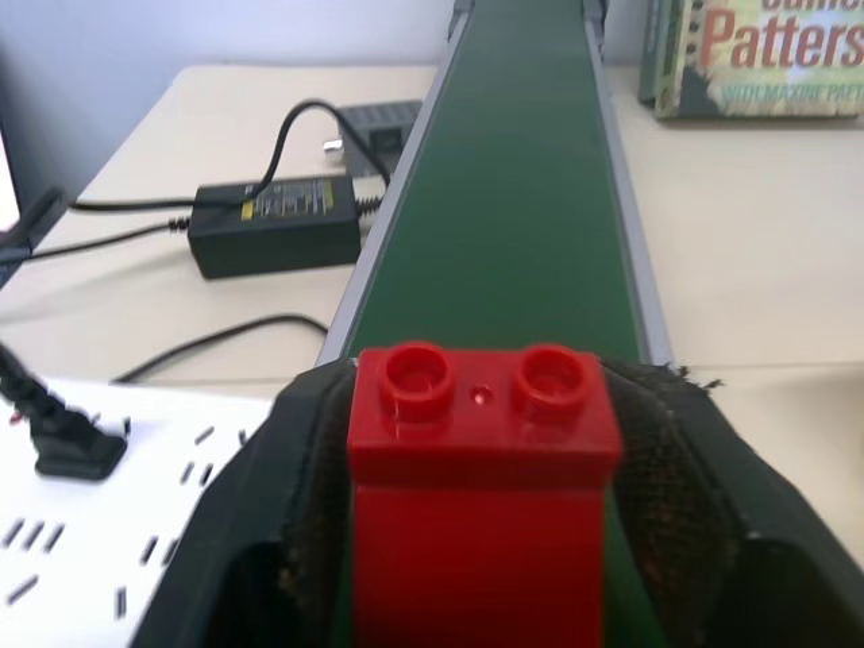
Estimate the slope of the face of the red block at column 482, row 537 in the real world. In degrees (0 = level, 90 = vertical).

56 degrees.

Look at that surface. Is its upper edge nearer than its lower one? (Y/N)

Y

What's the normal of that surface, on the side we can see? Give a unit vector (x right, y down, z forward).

x=-0.04, y=0.16, z=-0.99

